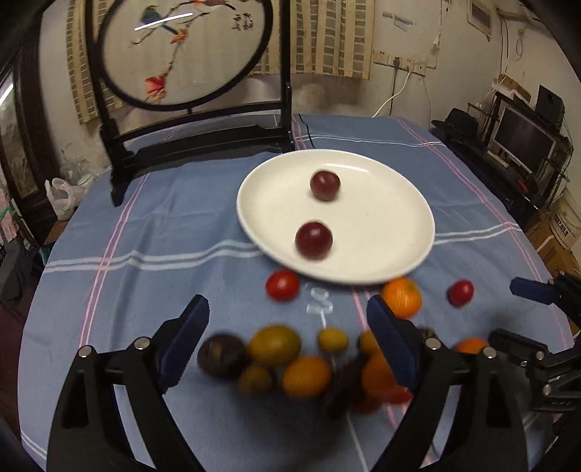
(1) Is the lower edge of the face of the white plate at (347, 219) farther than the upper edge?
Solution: no
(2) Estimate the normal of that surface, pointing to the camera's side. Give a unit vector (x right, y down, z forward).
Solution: [0.02, -0.67, -0.74]
